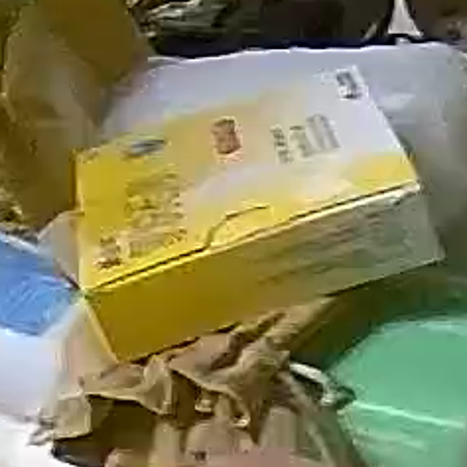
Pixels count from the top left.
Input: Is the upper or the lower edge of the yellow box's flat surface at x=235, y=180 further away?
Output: upper
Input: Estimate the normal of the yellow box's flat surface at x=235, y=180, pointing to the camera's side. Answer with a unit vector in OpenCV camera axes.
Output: [-0.32, -0.84, -0.44]
